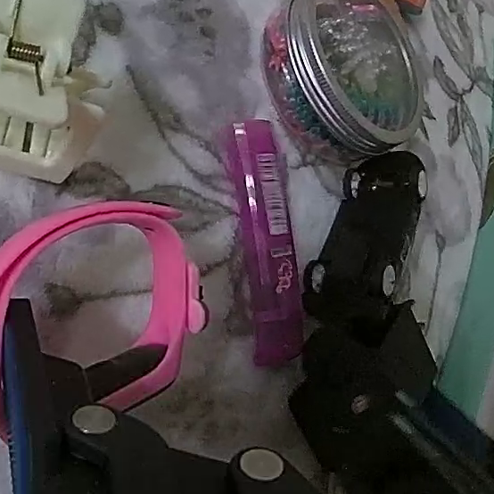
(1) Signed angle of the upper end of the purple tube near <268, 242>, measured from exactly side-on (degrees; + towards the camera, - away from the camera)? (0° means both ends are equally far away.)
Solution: 0
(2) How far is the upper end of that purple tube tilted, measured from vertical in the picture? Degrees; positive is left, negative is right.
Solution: 8
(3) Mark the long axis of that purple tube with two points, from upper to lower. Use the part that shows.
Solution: <247, 120> and <280, 365>
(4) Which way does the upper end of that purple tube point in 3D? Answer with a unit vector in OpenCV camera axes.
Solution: [-0.15, -0.99, 0.00]
